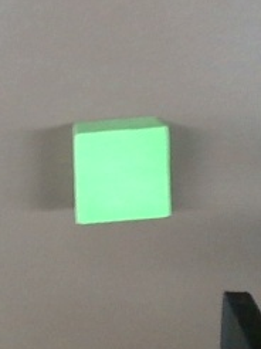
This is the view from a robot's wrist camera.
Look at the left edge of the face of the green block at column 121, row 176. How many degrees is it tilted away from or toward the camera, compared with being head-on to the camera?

6 degrees toward the camera

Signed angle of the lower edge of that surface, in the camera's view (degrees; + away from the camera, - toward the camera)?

11

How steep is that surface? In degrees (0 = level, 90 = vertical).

1 degree

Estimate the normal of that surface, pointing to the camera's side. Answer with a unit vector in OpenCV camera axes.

x=0.12, y=0.18, z=-0.98

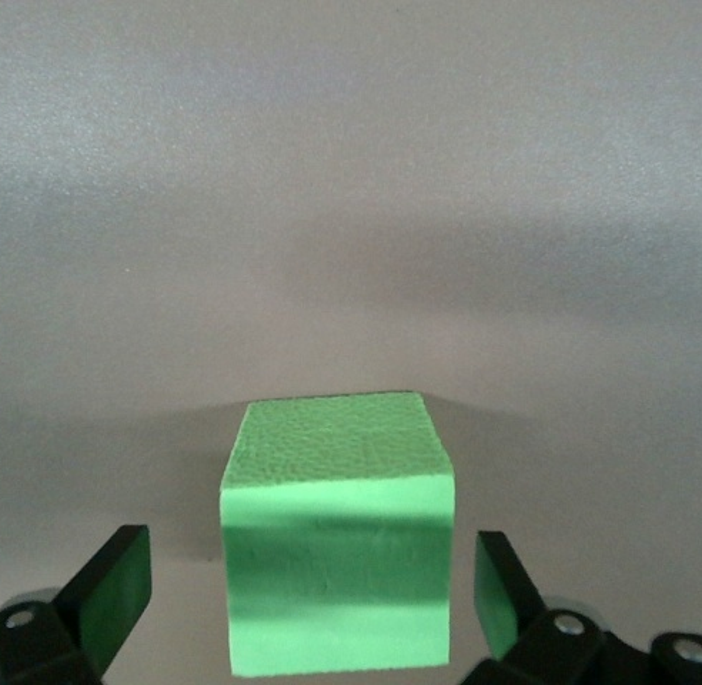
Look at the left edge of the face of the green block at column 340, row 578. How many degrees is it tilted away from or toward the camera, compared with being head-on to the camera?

2 degrees toward the camera

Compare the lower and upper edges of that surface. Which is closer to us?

the upper edge

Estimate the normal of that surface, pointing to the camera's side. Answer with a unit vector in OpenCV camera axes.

x=0.04, y=0.23, z=-0.97

